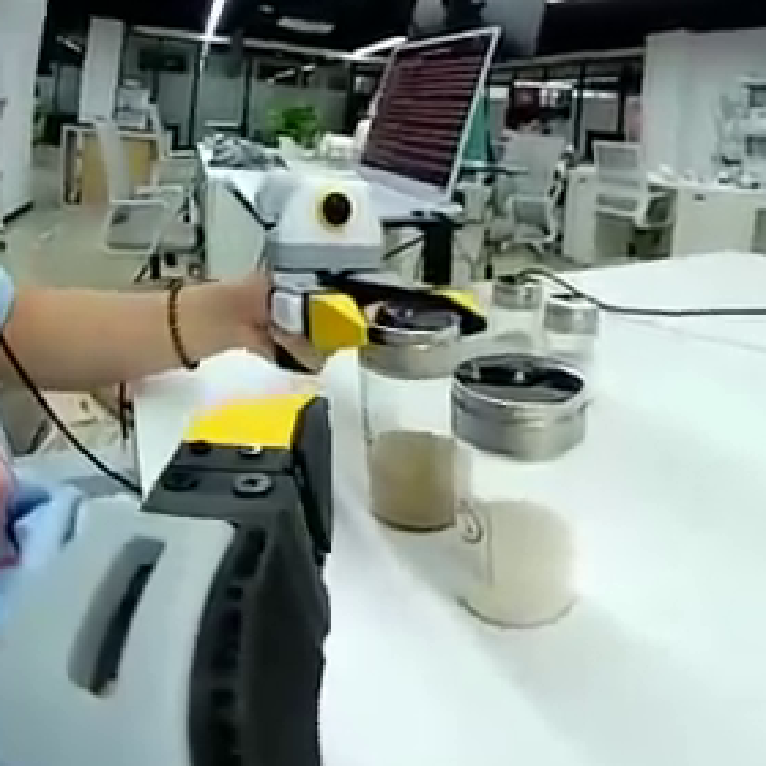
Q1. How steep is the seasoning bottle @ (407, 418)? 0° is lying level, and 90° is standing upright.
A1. 89 deg.

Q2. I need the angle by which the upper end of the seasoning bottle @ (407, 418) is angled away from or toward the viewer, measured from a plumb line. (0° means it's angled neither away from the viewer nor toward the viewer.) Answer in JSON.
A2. {"direction": "away", "degrees": 1}

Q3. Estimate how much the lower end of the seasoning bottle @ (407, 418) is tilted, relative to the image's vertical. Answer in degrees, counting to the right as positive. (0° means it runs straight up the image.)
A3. 3

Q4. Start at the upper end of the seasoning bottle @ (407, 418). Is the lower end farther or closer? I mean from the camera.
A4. Farther.

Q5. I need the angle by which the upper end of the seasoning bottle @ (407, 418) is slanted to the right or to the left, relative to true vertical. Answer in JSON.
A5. {"direction": "none", "degrees": 0}

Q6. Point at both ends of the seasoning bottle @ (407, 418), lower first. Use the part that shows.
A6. (417, 529) and (403, 306)

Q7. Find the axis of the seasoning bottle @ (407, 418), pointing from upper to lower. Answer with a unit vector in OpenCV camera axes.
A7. [0.02, 0.92, 0.40]

